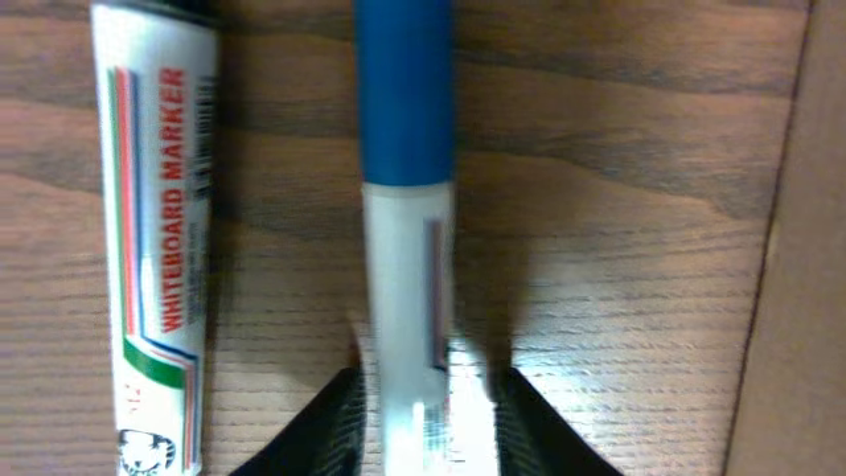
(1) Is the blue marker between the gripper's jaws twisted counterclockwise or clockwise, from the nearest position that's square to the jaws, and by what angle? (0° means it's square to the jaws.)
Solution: Counterclockwise by 1 degree
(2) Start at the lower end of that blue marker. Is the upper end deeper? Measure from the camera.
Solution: No
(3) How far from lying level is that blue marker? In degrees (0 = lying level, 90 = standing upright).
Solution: 1 degree
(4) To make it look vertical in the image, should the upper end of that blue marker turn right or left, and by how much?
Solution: Turn it right by 1 degree
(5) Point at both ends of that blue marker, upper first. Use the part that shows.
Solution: (x=405, y=0) and (x=413, y=475)
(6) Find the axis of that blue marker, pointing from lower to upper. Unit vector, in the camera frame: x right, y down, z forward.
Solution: (-0.01, -0.95, -0.30)
